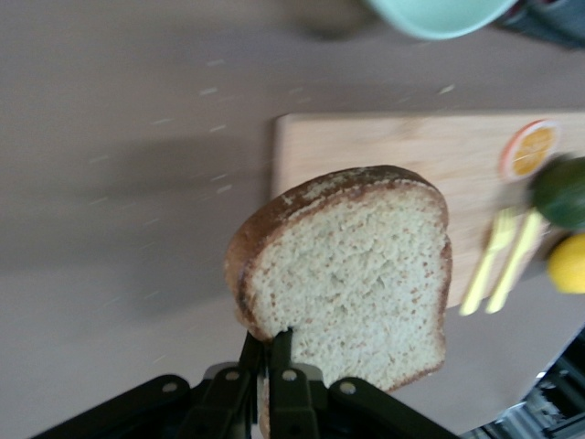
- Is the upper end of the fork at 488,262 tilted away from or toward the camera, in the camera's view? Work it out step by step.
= Ends: upper 511,207; lower 464,316
Axis, lower to upper (right, down, forward): x=-0.04, y=-0.78, z=-0.62
Result: Toward.
